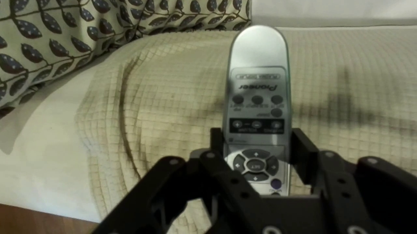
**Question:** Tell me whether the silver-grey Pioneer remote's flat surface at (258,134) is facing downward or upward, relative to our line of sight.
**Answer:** down

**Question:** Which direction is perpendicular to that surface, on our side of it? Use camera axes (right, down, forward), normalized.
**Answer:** (-0.12, 0.17, -0.98)

